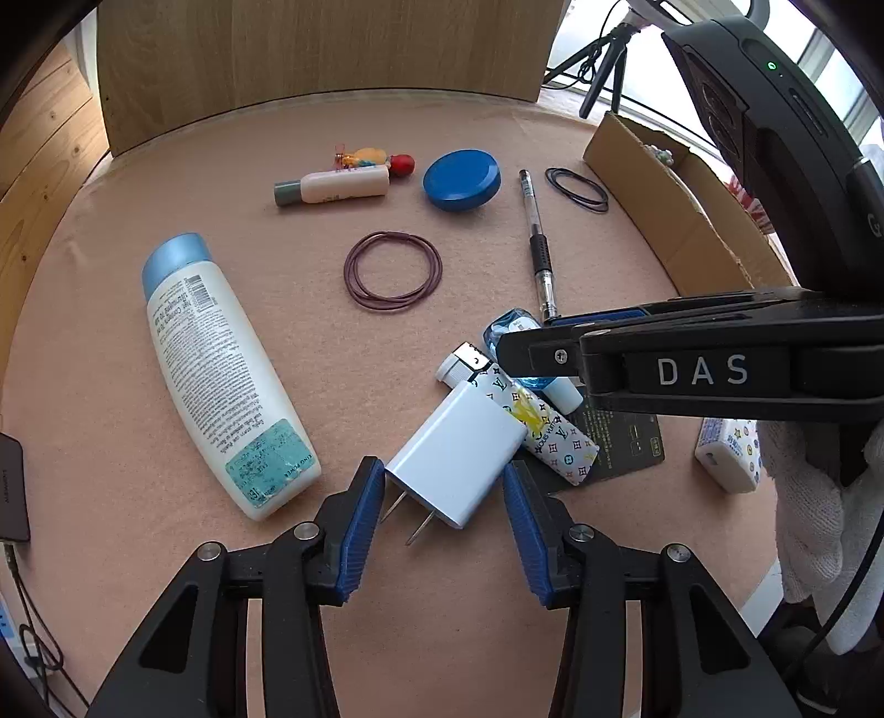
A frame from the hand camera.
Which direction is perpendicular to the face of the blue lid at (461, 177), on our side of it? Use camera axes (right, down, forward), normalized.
x=-0.27, y=-0.26, z=-0.93
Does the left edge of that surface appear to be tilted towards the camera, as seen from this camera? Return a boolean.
false
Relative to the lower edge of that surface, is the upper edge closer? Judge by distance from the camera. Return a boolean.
false
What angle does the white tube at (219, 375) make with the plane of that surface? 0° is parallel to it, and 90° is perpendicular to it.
12°
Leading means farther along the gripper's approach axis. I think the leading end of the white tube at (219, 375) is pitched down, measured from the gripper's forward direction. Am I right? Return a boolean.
false
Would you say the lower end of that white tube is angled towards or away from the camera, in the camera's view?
towards the camera
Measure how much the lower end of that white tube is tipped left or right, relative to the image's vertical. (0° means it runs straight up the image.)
right by 22°
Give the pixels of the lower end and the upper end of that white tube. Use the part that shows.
(284, 505) and (178, 235)
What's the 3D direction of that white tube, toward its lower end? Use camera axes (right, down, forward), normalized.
x=0.55, y=0.81, z=-0.17
